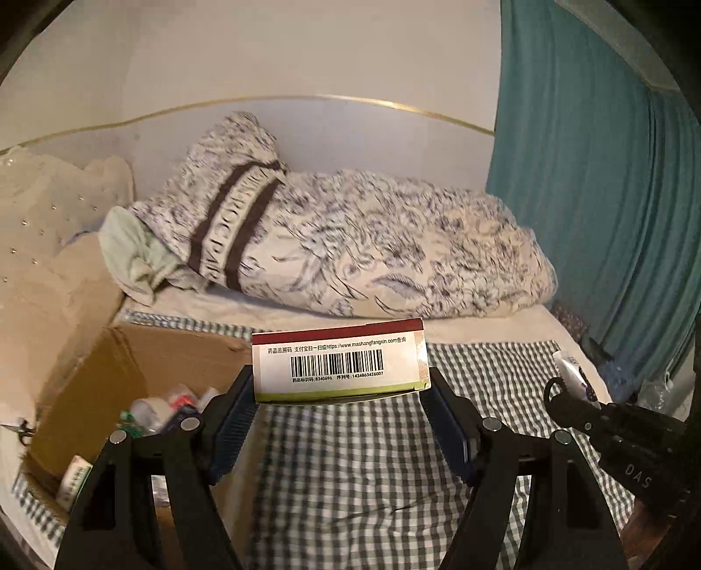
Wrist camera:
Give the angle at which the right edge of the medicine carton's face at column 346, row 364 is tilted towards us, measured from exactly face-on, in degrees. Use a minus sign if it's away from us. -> -1
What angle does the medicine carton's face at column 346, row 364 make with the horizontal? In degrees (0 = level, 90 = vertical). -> 36 deg
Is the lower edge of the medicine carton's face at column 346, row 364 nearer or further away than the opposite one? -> Nearer
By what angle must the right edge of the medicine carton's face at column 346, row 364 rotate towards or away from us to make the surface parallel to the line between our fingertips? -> Turn it 1 deg away from us
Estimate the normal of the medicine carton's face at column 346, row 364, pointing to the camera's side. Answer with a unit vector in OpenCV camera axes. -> x=0.02, y=-0.43, z=-0.90
